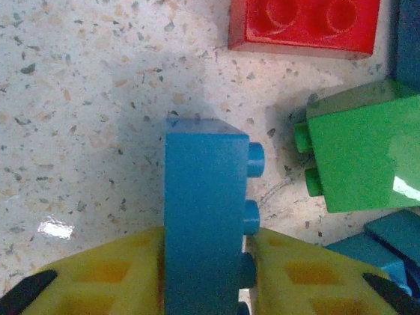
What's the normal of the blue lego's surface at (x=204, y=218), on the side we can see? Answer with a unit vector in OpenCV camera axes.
(0.12, 0.30, -0.95)
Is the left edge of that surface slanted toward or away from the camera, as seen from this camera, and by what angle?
7 degrees toward
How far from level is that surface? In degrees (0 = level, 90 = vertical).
5 degrees
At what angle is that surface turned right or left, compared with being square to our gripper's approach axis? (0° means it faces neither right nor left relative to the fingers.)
7 degrees right
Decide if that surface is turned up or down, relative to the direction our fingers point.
up
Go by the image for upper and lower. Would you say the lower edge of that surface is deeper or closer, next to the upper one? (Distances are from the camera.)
deeper
